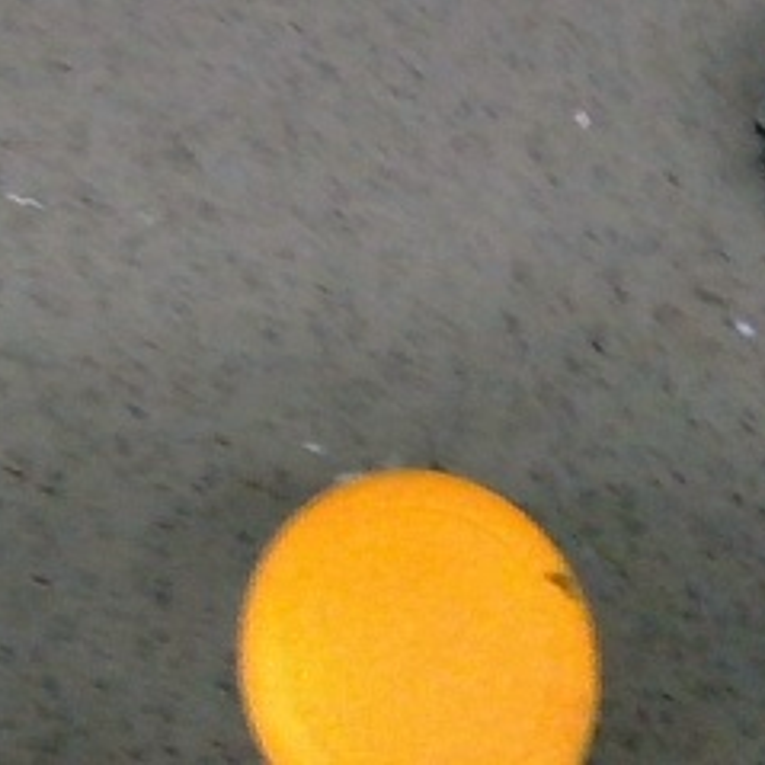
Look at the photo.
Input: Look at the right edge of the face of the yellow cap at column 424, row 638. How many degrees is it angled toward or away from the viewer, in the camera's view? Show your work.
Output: Normal (right, down, forward): x=0.08, y=-0.36, z=-0.93
Result: away by 7°
